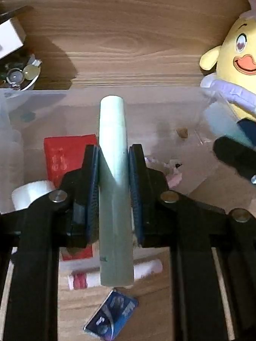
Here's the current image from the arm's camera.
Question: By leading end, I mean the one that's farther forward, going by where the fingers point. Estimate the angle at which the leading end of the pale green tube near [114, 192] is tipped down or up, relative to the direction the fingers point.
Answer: Up by 37 degrees.

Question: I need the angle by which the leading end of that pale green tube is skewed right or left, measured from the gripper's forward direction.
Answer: Left by 3 degrees.

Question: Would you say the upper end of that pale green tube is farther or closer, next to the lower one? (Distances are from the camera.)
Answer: Farther.

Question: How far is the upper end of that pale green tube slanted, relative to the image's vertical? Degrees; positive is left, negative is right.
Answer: 2

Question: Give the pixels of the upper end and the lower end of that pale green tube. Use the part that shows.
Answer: [111, 95] and [119, 287]

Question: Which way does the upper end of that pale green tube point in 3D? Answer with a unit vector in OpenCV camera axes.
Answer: x=-0.06, y=-0.94, z=0.32

